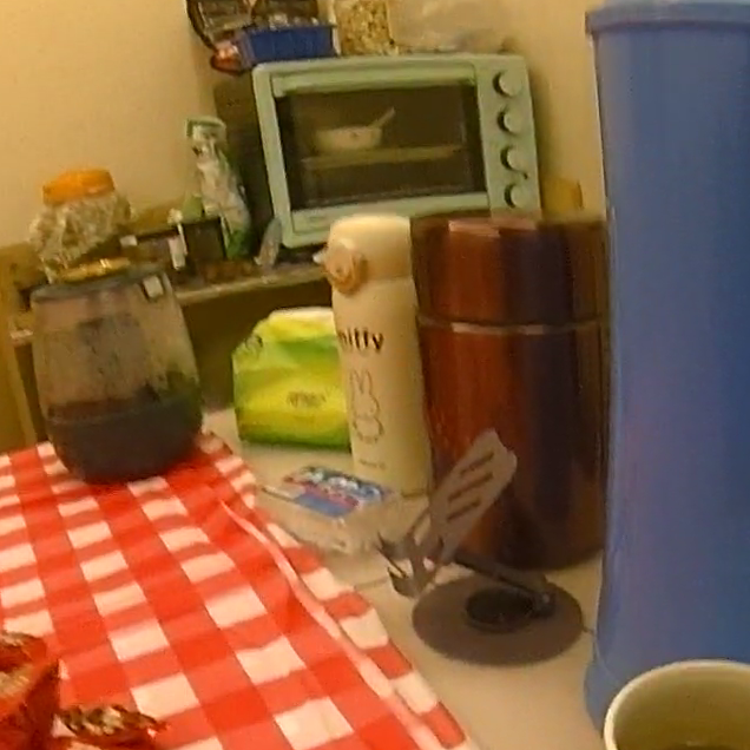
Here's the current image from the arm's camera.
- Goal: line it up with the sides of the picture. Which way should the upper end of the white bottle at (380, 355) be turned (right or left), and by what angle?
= Turn it right by 6 deg
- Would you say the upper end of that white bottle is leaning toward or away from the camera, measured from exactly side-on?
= Toward
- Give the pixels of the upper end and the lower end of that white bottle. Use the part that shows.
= (364, 213) and (394, 499)
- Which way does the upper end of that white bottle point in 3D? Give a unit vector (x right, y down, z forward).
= (-0.09, -0.96, -0.26)
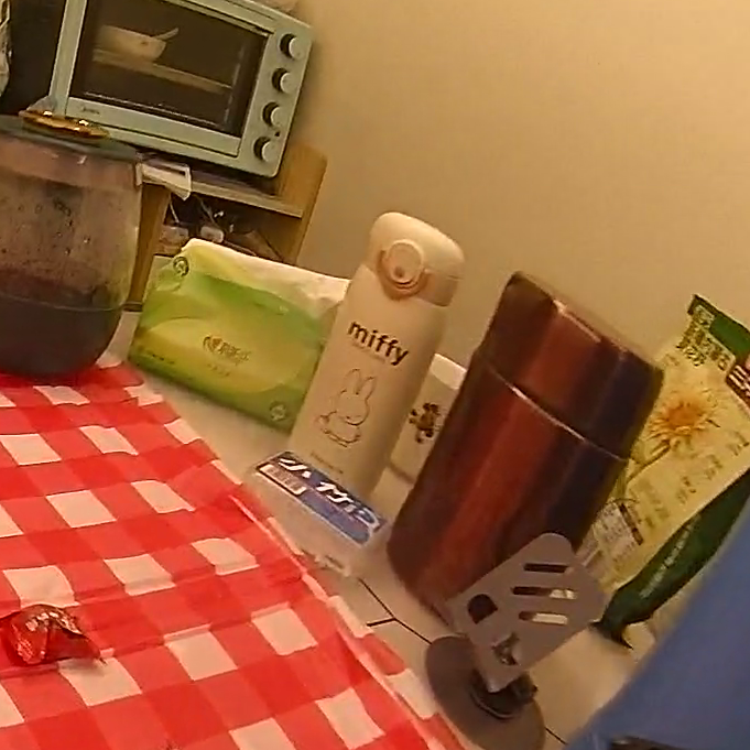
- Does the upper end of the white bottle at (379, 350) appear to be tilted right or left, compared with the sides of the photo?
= Right
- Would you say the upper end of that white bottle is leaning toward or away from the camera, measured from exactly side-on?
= Toward
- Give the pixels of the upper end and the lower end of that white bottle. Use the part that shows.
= (421, 221) and (328, 477)
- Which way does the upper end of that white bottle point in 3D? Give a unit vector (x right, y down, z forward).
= (0.39, -0.88, -0.27)
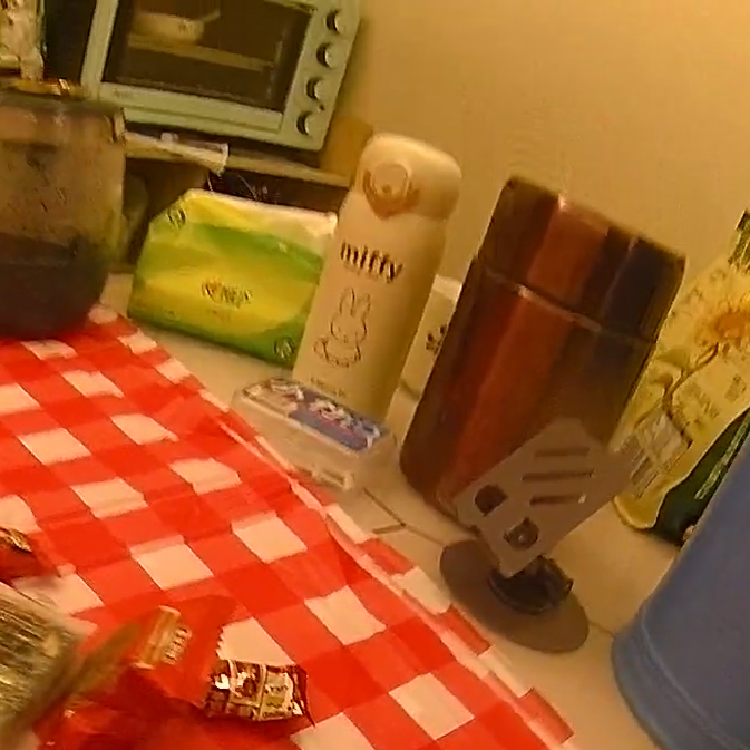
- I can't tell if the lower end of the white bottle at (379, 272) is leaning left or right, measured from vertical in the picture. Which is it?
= Left
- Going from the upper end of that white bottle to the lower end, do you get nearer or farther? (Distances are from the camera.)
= Farther
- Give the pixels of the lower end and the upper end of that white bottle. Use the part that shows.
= (338, 404) and (418, 141)
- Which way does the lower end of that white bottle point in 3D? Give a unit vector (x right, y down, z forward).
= (-0.31, 0.89, 0.33)
